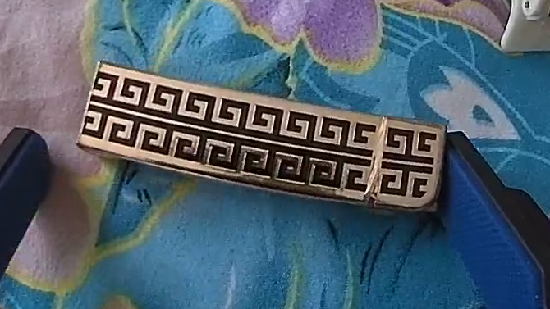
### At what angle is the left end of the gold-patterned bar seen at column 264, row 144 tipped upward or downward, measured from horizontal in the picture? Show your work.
Ends: left column 84, row 104; right column 445, row 172
Result: up by 11°

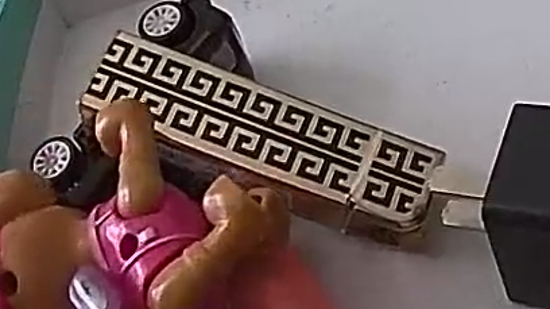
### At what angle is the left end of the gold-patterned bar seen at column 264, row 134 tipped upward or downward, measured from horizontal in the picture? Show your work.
Ends: left column 101, row 54; right column 430, row 212
Result: up by 26°

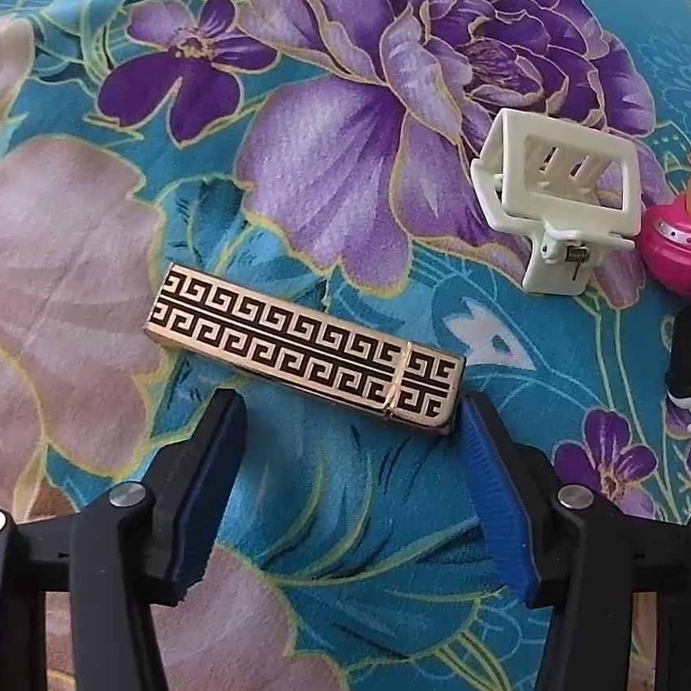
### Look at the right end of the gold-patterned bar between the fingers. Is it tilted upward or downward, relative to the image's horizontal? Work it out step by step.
Ends: right column 460, row 401; left column 155, row 295
Result: down

